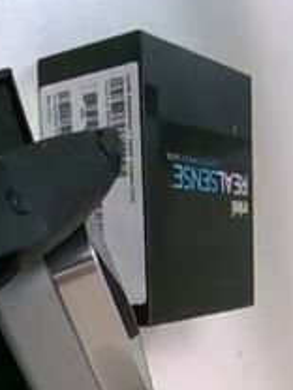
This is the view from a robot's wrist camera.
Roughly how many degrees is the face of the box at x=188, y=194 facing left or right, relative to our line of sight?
Right by 64°.

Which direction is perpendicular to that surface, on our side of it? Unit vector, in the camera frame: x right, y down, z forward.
[0.88, -0.07, -0.48]

